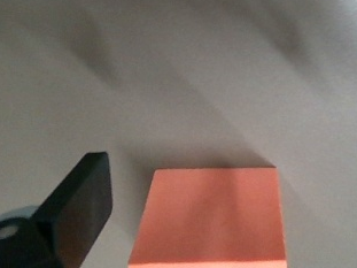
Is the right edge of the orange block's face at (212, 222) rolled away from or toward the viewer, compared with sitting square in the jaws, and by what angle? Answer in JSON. {"direction": "away", "degrees": 1}
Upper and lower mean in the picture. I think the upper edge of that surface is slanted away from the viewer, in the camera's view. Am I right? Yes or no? yes
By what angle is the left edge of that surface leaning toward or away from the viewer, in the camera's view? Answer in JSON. {"direction": "away", "degrees": 4}
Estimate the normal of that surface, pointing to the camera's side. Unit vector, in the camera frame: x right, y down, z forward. x=-0.08, y=-0.81, z=-0.58
